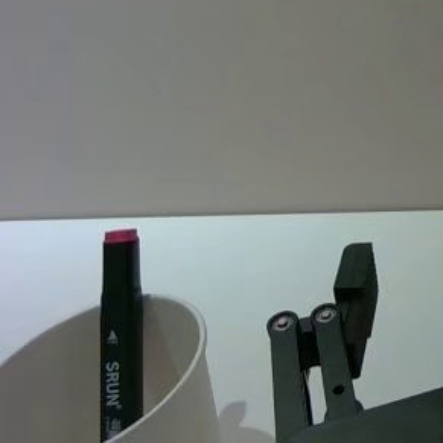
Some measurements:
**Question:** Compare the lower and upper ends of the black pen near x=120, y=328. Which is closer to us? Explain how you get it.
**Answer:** Ends: upper x=121, y=230; lower x=119, y=436
Axis, lower to upper (right, down, forward): [-0.05, -0.99, -0.12]
Result: Upper.

